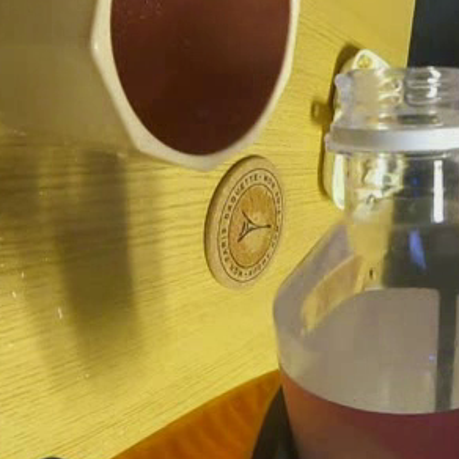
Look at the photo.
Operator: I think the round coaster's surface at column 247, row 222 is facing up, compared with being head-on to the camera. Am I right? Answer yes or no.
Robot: No.
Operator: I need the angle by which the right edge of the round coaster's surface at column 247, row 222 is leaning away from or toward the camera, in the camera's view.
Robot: 54 degrees away from the camera.
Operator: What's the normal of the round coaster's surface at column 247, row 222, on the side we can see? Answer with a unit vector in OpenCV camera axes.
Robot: (0.78, 0.12, -0.61)
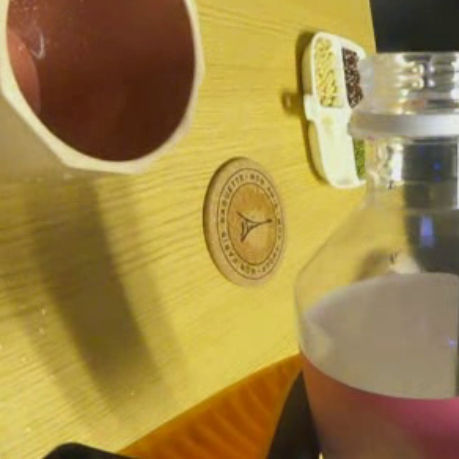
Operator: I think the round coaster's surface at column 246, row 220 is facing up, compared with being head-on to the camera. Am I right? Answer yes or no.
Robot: Yes.
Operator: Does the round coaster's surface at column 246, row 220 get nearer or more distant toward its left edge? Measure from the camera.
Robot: Nearer.
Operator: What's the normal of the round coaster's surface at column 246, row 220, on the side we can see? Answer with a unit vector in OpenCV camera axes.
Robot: (0.73, -0.12, -0.67)
